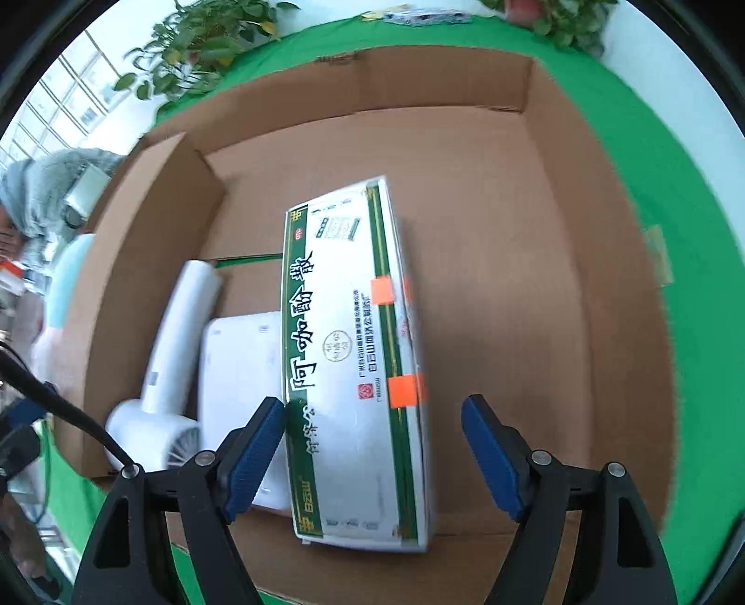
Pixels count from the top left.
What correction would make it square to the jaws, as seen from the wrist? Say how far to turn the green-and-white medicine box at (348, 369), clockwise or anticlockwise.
turn it 6° clockwise

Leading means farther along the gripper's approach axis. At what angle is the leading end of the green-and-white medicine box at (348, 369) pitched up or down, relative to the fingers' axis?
56° up

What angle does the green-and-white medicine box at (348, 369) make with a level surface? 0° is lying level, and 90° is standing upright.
1°

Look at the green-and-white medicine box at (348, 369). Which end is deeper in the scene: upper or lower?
upper

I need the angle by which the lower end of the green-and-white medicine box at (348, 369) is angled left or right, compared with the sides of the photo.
3° right

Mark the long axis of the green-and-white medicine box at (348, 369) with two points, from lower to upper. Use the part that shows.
(364, 560) and (341, 176)

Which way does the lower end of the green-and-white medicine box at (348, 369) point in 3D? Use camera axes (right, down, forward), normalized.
(0.08, 0.92, -0.40)

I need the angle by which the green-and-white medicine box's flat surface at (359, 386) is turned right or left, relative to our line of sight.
21° left

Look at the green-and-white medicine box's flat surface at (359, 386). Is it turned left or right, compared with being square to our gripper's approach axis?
left

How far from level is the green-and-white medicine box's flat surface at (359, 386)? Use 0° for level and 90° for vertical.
7°

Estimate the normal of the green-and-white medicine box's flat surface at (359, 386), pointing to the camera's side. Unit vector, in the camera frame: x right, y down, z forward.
(-0.31, -0.36, -0.88)

